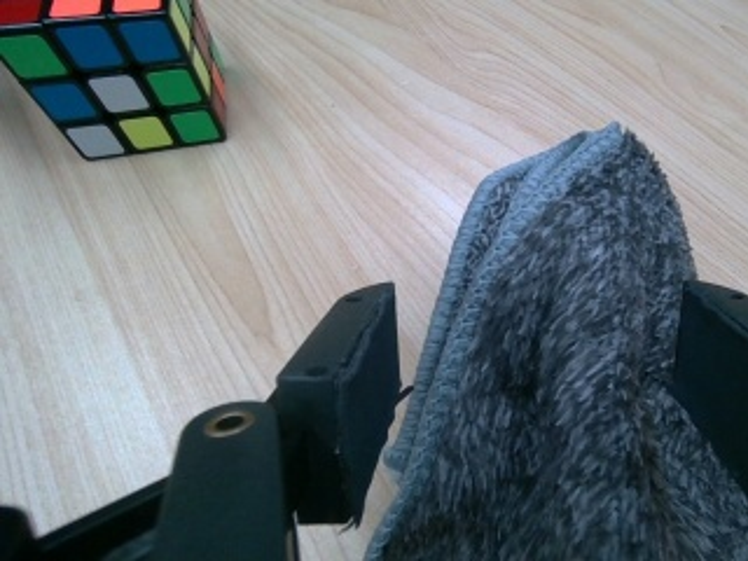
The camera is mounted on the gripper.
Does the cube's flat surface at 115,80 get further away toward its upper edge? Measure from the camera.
no

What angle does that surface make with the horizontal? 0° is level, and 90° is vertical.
87°

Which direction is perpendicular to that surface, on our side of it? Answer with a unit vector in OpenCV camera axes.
(0.15, 0.78, -0.60)

